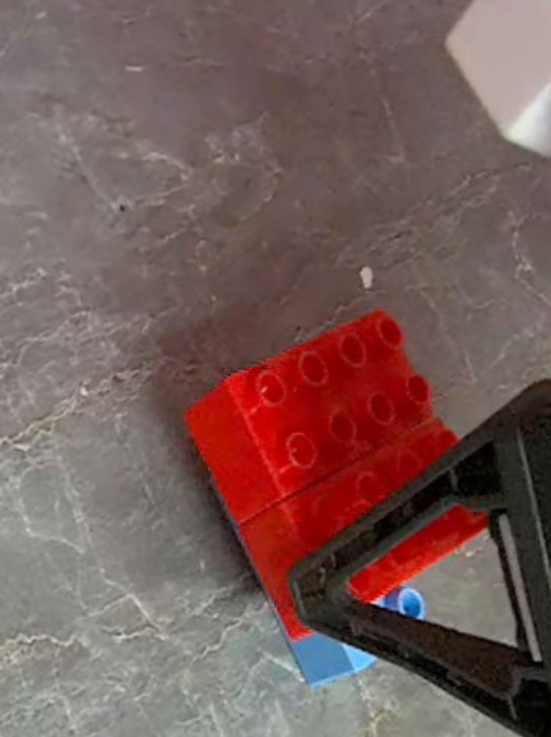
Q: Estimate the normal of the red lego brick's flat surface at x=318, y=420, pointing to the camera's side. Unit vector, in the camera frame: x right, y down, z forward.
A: (0.54, -0.35, -0.77)
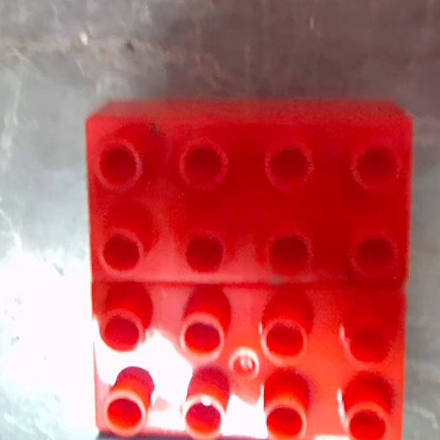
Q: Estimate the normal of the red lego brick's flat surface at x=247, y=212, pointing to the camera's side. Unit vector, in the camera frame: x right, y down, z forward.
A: (-0.07, 0.36, -0.93)
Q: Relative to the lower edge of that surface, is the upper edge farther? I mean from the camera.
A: nope
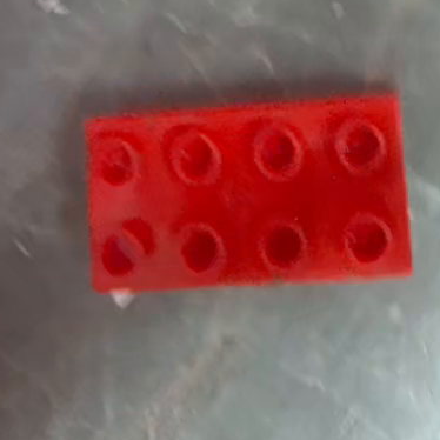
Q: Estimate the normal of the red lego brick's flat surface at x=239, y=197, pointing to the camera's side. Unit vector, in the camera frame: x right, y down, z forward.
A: (-0.25, 0.25, -0.94)
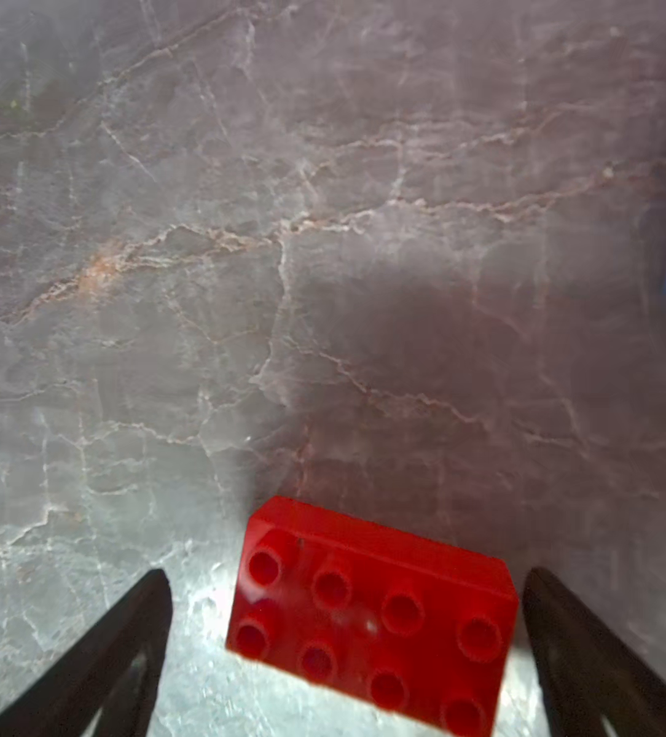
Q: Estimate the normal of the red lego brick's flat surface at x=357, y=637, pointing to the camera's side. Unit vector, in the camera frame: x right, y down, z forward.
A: (-0.23, 0.03, -0.97)
